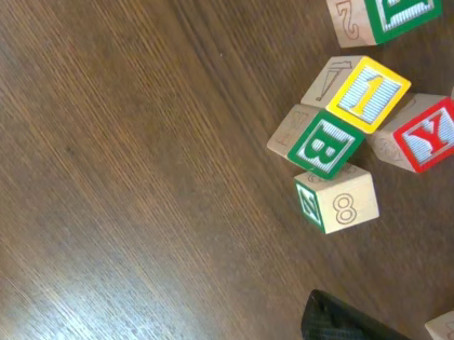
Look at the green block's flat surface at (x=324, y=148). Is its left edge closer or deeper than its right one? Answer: Closer.
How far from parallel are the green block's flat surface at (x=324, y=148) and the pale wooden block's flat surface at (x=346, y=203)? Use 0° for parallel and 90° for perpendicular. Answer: 1°.
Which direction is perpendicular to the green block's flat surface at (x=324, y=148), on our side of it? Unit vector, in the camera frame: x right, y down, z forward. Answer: [0.22, 0.28, -0.93]
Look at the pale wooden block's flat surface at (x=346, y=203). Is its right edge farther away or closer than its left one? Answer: Farther away.
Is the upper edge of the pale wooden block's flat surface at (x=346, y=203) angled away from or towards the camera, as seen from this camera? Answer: Towards.
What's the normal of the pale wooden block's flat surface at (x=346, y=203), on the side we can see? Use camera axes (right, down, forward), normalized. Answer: [0.25, 0.28, -0.93]
